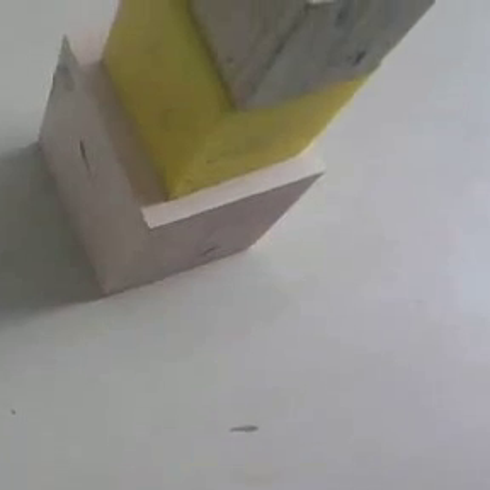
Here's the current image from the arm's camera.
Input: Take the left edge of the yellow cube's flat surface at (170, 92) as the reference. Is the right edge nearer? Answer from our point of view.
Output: Yes.
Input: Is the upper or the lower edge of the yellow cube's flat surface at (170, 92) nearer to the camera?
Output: Upper.
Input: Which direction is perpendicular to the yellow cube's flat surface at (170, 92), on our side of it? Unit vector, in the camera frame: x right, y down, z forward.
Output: (-0.80, 0.34, -0.49)
